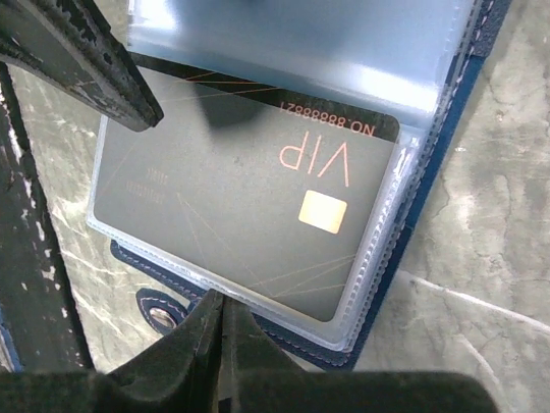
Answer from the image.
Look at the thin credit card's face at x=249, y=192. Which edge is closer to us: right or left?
right
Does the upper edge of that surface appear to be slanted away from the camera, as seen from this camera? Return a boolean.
false
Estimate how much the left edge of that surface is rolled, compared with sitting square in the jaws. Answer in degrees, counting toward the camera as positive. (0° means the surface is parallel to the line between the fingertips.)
-26
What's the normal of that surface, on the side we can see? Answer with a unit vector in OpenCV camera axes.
(-0.38, 0.17, -0.91)
